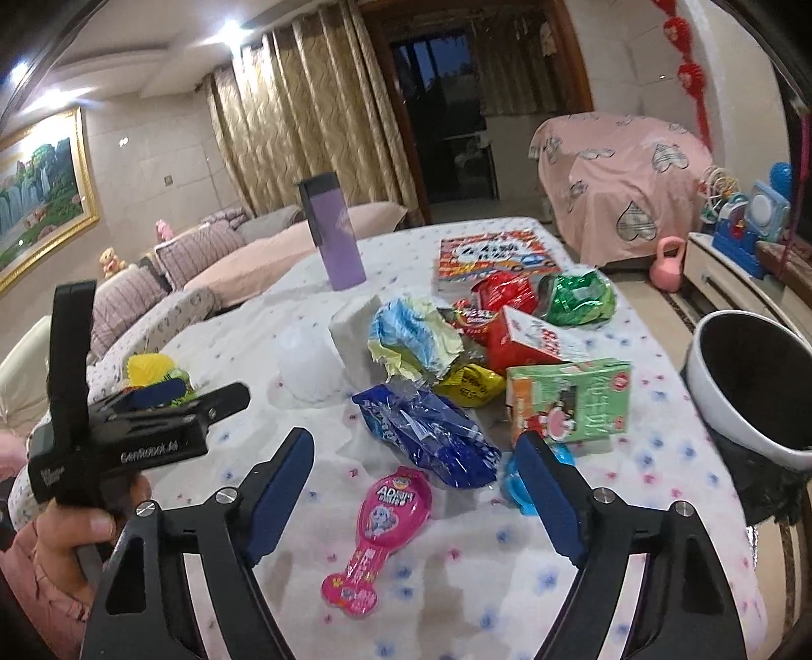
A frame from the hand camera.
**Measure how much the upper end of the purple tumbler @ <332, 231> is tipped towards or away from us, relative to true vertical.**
Away by 1°

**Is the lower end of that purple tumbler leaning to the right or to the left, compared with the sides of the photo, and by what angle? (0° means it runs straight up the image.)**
Right by 17°

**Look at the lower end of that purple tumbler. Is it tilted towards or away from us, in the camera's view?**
Away

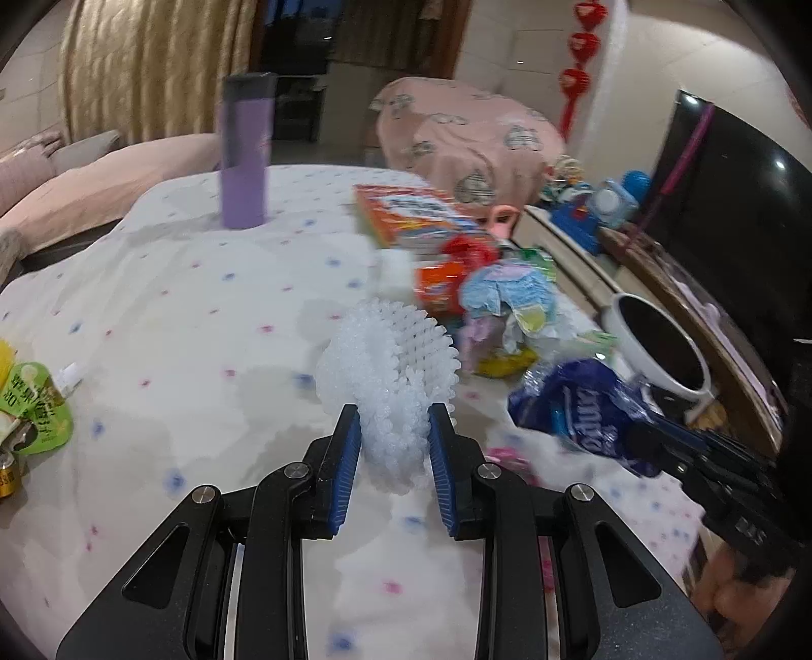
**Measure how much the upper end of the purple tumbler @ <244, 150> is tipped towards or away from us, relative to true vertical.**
Towards by 1°

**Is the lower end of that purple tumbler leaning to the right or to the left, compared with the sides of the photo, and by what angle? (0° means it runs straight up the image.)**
Left by 1°

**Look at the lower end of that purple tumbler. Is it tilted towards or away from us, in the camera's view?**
Away

